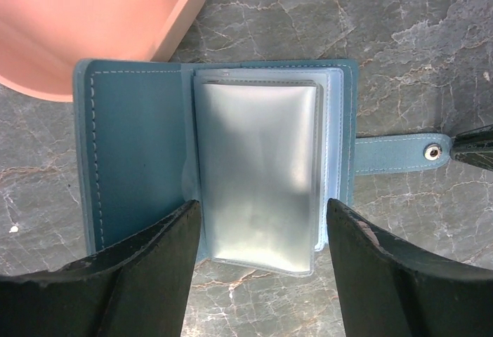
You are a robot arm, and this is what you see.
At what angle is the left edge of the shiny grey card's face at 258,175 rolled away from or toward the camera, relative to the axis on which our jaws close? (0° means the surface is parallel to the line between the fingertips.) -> 10° away
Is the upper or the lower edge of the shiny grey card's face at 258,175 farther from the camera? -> Lower
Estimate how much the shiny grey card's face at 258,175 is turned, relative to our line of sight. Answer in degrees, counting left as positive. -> 11
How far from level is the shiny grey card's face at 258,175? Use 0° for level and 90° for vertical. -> 16°
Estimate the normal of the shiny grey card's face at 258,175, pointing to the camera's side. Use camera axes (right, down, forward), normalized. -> (-0.22, 0.29, -0.93)
